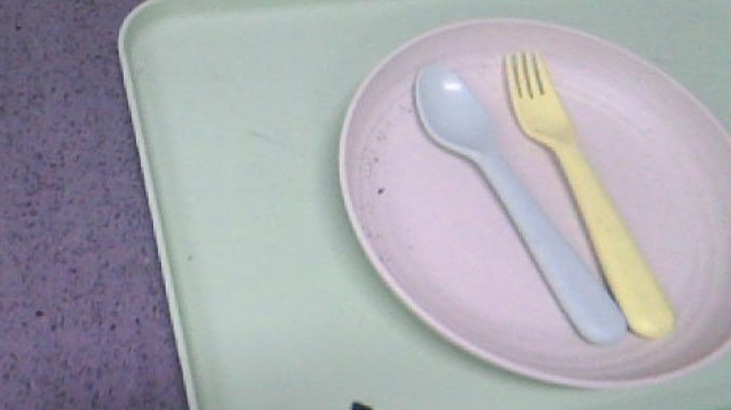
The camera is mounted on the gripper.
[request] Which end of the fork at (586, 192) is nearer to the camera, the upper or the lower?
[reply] The lower end
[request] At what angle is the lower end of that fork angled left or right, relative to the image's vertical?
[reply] Right by 28°
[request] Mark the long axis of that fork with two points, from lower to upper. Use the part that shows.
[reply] (664, 335) and (512, 54)
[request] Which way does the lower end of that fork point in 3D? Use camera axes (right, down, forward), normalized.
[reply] (0.34, 0.83, -0.44)
